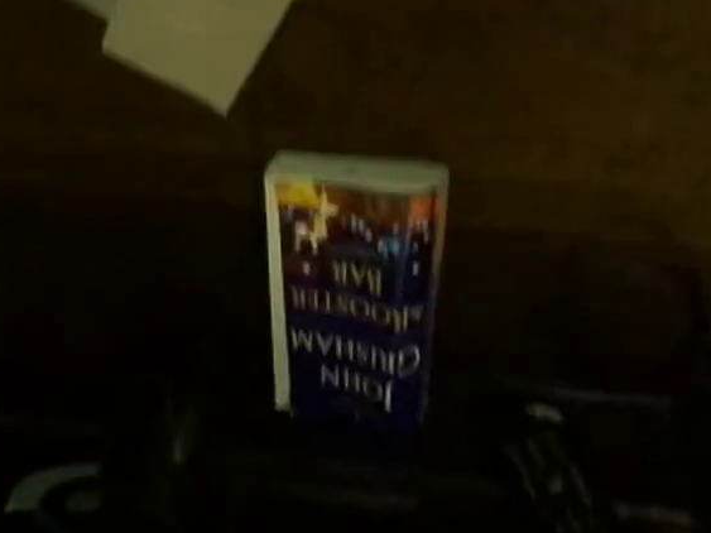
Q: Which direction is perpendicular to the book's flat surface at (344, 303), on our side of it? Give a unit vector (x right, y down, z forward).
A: (-0.28, 0.52, -0.81)
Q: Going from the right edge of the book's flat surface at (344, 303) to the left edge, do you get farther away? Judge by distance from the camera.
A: Yep
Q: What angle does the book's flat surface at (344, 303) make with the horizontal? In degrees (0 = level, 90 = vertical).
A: 7°
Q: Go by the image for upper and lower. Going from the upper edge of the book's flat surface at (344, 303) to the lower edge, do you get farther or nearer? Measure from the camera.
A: Farther
